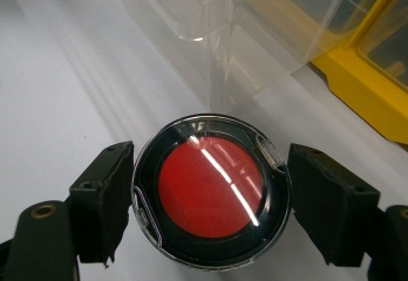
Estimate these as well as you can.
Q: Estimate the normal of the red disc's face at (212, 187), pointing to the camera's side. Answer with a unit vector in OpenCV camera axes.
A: x=0.02, y=-0.37, z=-0.93
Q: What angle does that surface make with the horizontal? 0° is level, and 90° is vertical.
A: 2°
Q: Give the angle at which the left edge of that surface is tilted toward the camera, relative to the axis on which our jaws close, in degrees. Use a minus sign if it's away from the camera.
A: -3
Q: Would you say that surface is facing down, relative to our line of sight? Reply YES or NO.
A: NO
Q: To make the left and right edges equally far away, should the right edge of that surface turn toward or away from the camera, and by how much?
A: Turn it toward the camera by 3°
